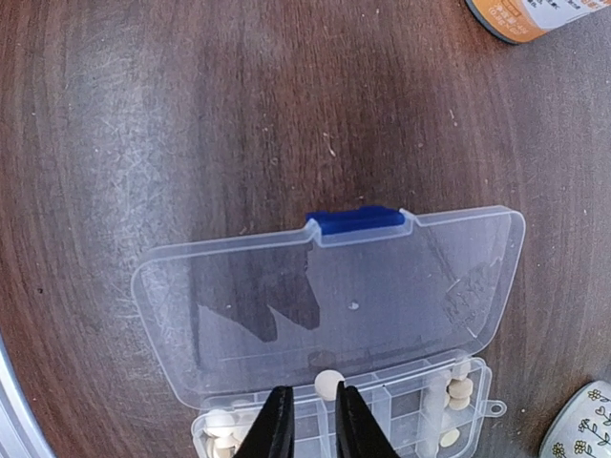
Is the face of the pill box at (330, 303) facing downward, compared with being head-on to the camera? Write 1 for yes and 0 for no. 1
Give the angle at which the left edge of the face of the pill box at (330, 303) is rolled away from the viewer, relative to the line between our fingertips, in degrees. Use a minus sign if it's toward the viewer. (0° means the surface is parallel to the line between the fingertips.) -11
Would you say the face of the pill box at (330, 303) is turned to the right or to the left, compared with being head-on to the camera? Right.
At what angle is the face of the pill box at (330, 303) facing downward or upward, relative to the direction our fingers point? 18 deg up.
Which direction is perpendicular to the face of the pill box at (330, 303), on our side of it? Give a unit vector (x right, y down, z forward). x=0.17, y=0.09, z=-0.98
